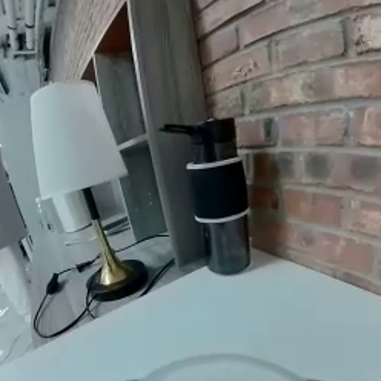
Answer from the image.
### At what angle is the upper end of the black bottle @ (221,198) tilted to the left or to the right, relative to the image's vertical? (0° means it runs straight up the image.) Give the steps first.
Ends: upper (210,117); lower (230,273)
Result: 7° left

